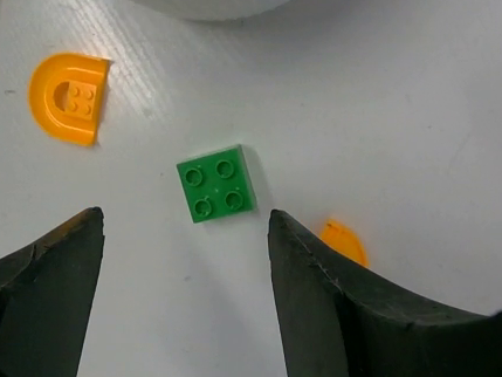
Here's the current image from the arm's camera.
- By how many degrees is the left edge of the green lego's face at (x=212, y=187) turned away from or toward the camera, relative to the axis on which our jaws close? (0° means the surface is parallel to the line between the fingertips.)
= away from the camera by 9°
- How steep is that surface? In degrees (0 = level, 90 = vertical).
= 2°
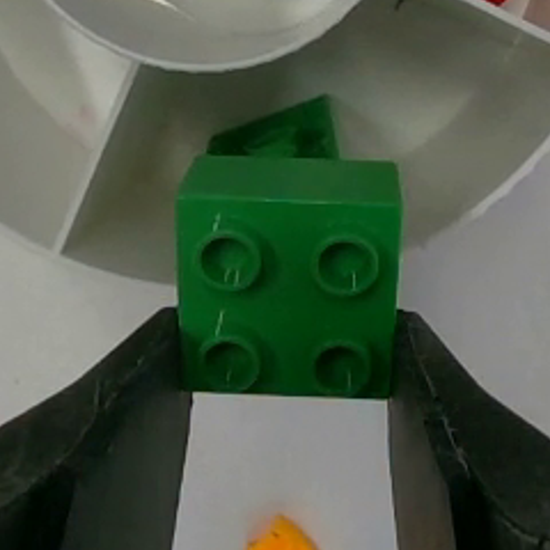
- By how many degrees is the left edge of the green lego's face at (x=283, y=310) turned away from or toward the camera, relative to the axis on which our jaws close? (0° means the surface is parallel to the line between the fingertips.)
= away from the camera by 2°
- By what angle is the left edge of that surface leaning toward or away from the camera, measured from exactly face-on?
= away from the camera by 5°
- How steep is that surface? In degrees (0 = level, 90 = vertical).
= 5°
